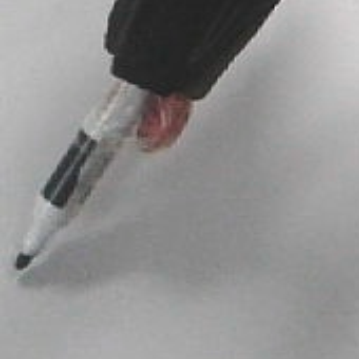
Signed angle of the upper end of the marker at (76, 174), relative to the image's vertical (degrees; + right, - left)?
33
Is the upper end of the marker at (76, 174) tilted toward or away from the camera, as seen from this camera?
toward the camera
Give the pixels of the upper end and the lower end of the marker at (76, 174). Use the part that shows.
(135, 86) and (15, 268)
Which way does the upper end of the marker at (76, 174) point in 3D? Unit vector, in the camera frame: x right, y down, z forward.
(0.41, -0.66, -0.64)
